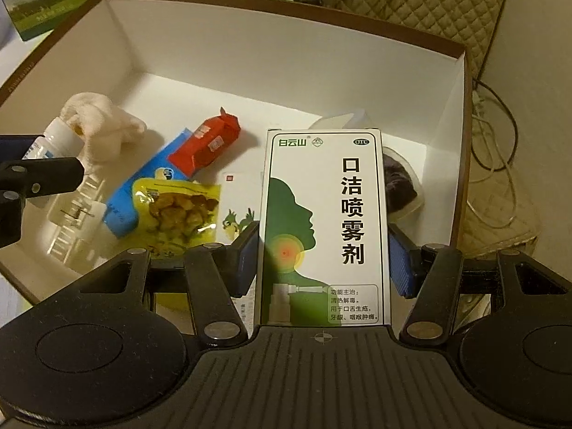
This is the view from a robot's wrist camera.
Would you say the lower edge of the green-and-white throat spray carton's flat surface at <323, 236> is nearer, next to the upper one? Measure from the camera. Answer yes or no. Yes
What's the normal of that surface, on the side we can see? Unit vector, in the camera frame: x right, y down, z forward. (-0.15, -0.32, -0.94)
